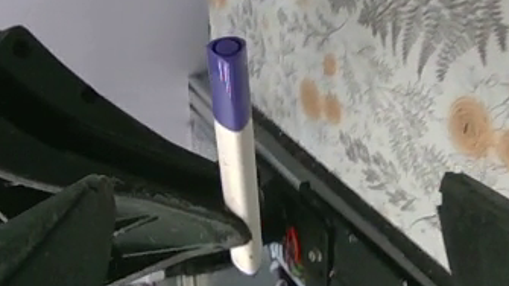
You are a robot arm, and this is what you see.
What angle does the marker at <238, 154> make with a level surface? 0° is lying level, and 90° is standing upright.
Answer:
13 deg
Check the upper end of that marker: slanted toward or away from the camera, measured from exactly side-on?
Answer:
toward
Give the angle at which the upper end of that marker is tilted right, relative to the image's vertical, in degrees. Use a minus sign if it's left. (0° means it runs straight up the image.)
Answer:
-9
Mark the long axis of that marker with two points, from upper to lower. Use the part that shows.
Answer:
<220, 38> and <257, 274>
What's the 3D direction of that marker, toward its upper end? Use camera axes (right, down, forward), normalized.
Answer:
[-0.09, -0.67, -0.74]
